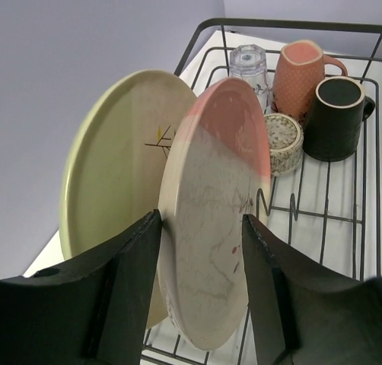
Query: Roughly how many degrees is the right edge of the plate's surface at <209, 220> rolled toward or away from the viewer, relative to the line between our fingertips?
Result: 67 degrees away from the viewer
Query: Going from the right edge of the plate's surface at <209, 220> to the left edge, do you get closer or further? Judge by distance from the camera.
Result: closer
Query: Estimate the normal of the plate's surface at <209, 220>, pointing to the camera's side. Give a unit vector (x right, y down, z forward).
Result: [0.89, 0.05, -0.46]
